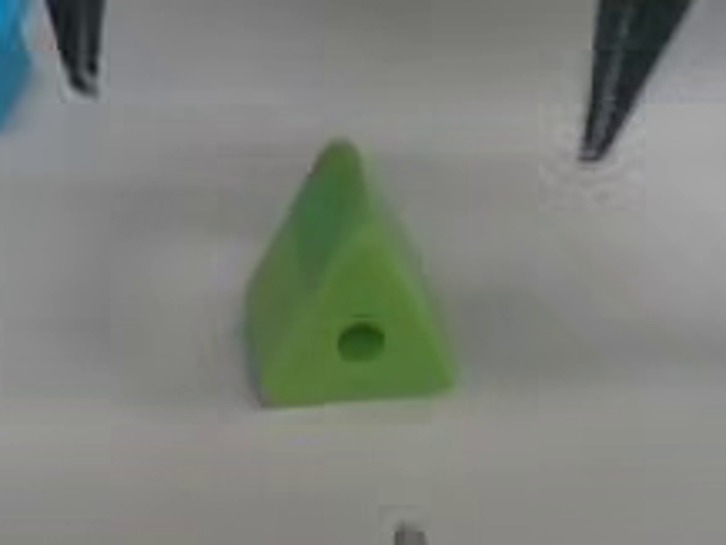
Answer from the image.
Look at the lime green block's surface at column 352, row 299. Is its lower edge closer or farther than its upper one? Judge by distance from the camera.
Farther

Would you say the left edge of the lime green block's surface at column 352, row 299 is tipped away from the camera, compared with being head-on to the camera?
No

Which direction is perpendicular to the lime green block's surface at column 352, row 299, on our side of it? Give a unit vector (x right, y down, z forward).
(0.16, 0.42, -0.89)

